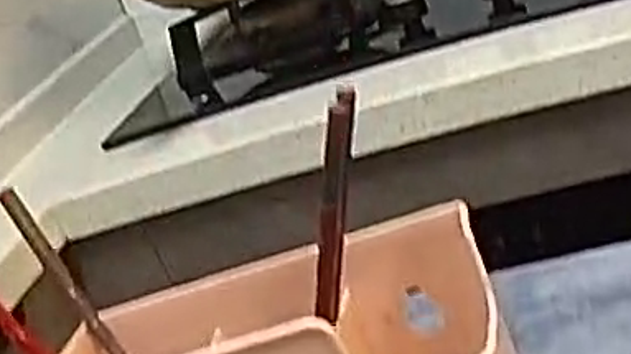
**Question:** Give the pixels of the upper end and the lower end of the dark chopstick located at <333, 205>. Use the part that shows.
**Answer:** <341, 87> and <327, 323>

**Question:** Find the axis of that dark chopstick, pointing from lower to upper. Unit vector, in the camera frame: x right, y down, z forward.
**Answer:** [0.05, -0.92, -0.39]

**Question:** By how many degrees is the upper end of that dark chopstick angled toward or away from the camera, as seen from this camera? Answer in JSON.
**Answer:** {"direction": "toward", "degrees": 25}

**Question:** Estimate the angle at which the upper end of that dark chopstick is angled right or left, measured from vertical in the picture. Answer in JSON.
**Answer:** {"direction": "right", "degrees": 4}

